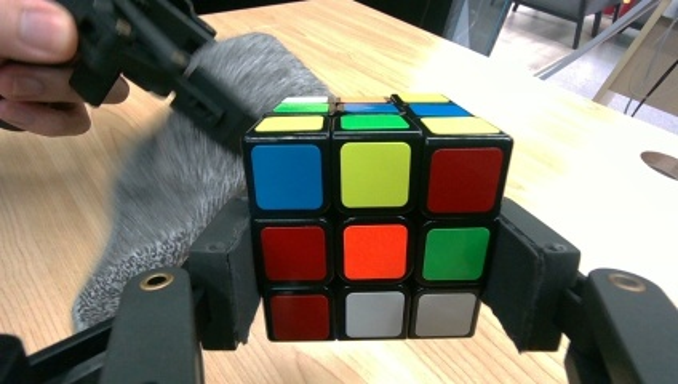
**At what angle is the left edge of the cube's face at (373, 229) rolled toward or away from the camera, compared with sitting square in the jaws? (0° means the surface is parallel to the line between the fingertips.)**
0°

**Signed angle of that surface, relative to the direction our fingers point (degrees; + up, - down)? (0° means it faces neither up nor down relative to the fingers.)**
-4

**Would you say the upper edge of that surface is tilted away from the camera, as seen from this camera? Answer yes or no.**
no

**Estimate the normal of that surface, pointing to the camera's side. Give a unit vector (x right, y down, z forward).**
[0.01, 0.37, -0.93]

